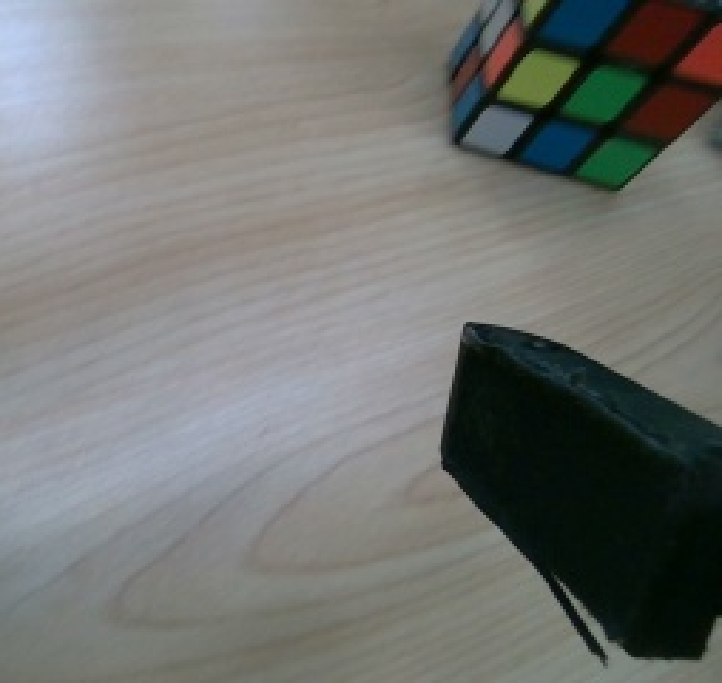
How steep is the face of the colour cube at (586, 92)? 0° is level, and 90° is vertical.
90°.
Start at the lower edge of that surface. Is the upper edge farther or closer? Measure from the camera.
Closer.
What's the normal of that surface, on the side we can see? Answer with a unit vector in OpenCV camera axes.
x=-0.10, y=0.77, z=-0.63
